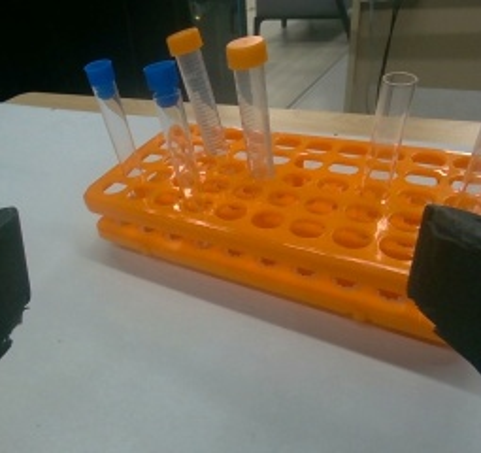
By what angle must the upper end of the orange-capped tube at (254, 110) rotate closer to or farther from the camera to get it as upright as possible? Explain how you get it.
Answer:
Ends: upper (243, 37); lower (264, 178)
Axis, lower to upper (right, down, forward): (-0.15, -0.74, -0.66)
Up: (-0.07, -0.80, -0.59)
Result: turn it 5 degrees farther from the camera
